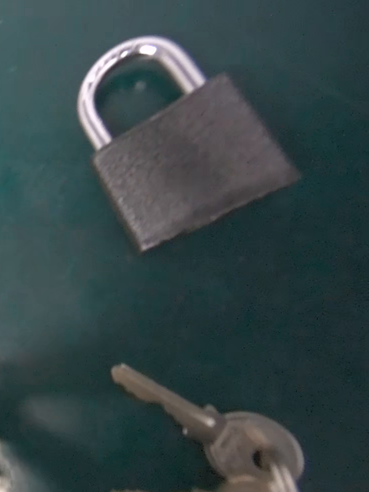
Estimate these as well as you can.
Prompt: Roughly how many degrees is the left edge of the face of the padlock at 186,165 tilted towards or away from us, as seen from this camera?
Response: 7 deg towards.

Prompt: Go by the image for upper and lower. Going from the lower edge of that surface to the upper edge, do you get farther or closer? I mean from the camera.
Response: Farther.

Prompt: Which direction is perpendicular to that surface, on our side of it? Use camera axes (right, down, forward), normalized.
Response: x=0.14, y=-0.12, z=-0.98

